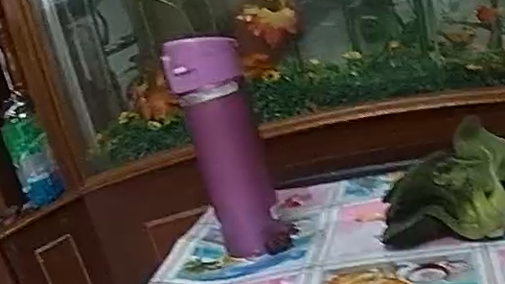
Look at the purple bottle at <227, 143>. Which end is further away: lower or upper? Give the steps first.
Ends: lower <258, 257>; upper <198, 31>
Axis, upper to lower (right, down, forward): (0.25, 0.95, 0.18)
Result: The lower end.
